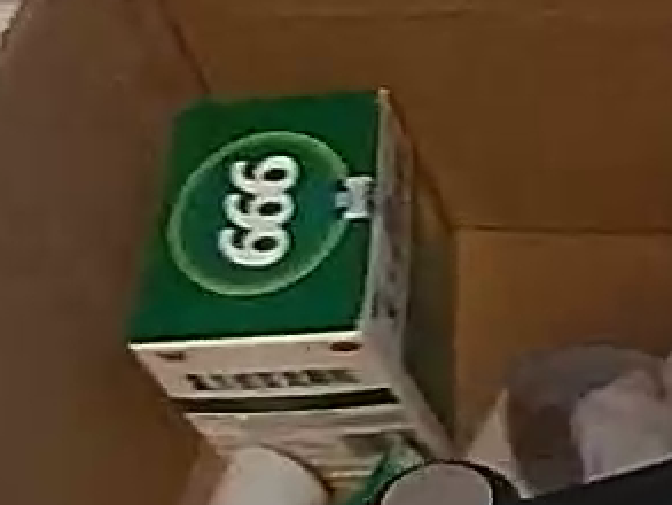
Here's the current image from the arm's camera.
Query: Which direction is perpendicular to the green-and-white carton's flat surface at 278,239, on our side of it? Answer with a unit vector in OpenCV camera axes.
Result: (-0.35, -0.57, -0.74)
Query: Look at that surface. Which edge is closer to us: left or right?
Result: the right edge
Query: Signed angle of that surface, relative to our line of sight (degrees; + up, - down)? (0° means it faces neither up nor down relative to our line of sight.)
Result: 39
